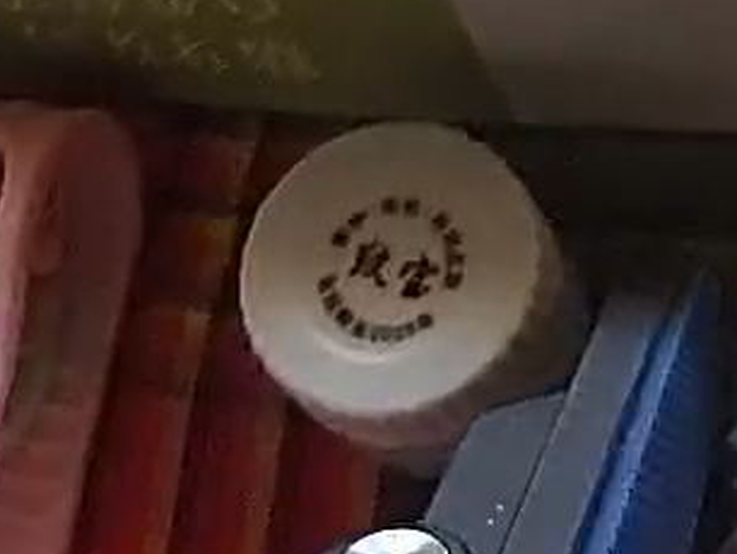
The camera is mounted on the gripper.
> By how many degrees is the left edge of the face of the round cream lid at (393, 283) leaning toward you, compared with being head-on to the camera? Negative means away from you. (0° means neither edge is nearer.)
-21
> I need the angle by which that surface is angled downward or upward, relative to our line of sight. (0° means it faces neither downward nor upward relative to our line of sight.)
24° upward.
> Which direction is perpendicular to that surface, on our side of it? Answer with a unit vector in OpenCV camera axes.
x=-0.34, y=-0.38, z=-0.86
